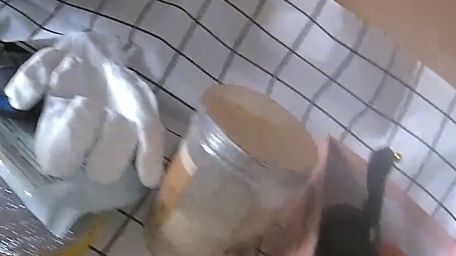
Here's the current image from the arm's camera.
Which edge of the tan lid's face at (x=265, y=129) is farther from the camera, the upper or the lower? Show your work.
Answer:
Normal (right, down, forward): [0.41, -0.76, -0.51]
Result: The upper edge.
